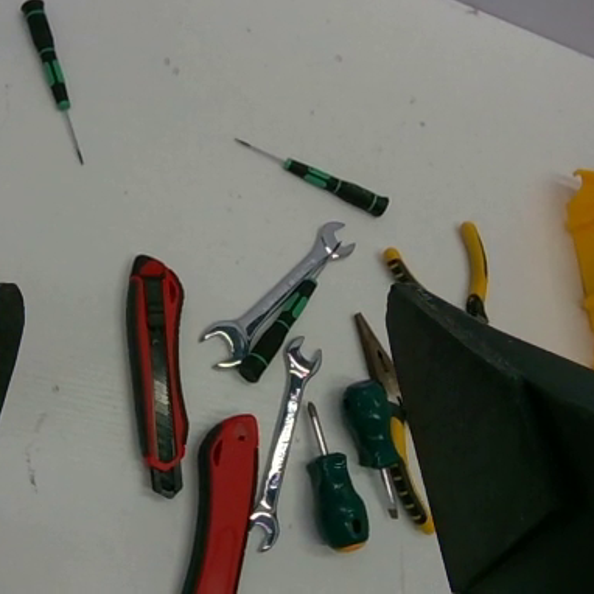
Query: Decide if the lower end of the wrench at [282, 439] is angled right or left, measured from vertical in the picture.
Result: Left
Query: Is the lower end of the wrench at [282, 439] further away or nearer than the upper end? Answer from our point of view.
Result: Nearer
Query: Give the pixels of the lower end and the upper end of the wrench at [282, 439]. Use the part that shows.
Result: [255, 549] and [307, 339]
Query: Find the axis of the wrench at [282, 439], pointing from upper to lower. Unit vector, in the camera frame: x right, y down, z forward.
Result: [-0.23, 0.87, -0.43]
